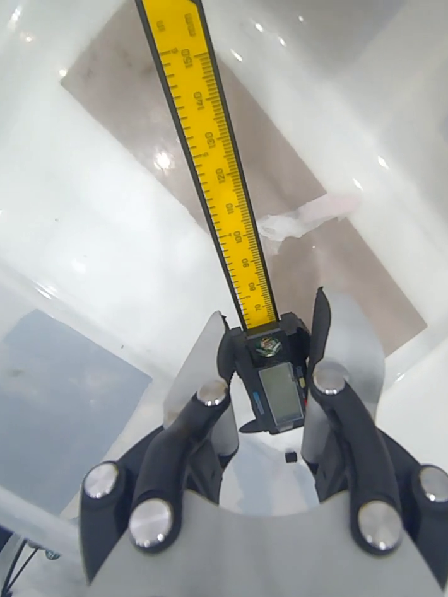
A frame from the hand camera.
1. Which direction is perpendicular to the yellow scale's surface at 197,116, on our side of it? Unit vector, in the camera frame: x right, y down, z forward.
[0.07, 0.42, -0.90]
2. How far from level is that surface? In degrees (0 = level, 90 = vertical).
13 degrees
